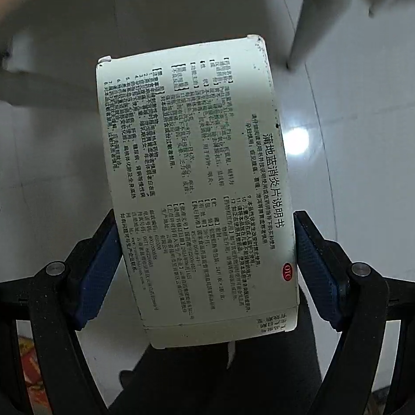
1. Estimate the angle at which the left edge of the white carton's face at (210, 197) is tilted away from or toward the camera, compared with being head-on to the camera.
0°
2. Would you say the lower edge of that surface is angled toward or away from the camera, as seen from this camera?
away from the camera
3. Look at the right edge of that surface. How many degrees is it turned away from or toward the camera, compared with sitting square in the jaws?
1° toward the camera
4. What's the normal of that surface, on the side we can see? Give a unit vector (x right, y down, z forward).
[-0.01, 0.20, -0.98]
